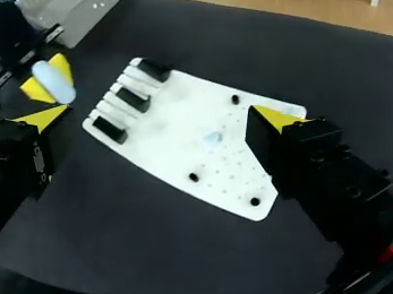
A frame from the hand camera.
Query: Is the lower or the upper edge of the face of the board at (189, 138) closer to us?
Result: lower
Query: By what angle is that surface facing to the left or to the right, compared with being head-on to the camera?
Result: 13 degrees left
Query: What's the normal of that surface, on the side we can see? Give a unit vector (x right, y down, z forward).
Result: x=-0.18, y=-0.31, z=-0.93
